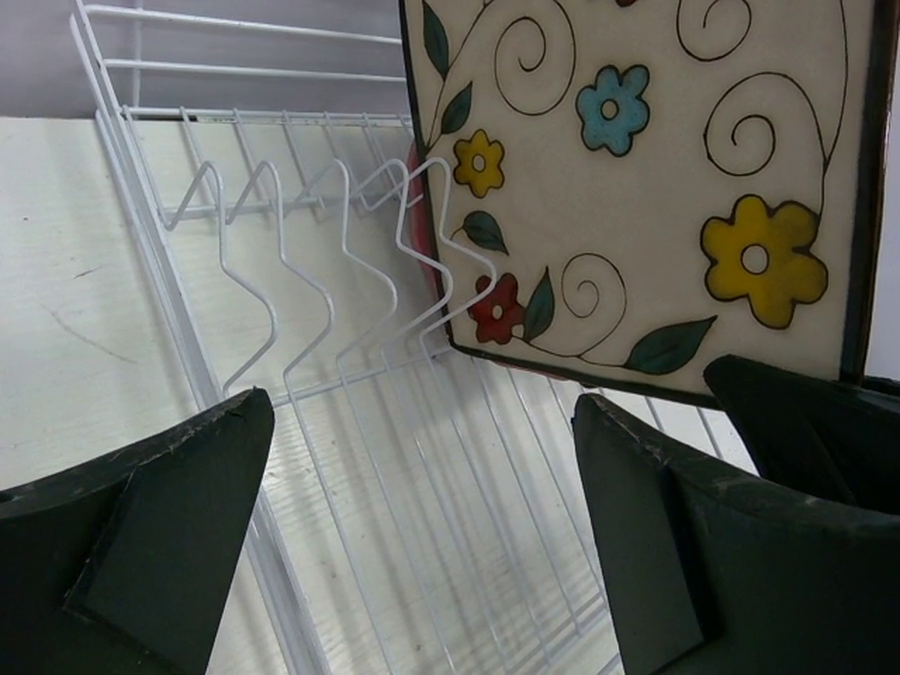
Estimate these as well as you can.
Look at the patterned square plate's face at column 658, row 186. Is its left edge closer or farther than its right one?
Farther
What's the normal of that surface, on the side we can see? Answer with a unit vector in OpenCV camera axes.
(-0.70, 0.28, -0.65)
